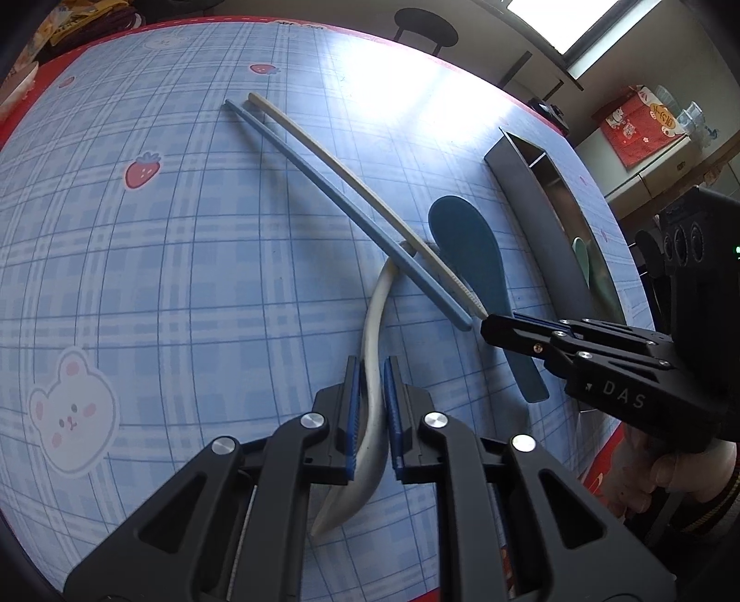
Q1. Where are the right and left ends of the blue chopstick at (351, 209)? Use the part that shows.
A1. (469, 329) and (226, 100)

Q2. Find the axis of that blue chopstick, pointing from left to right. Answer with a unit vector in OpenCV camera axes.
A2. x=0.67, y=0.72, z=-0.16

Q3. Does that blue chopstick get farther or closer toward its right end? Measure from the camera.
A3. closer

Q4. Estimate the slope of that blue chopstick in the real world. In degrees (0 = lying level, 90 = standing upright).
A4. 8°

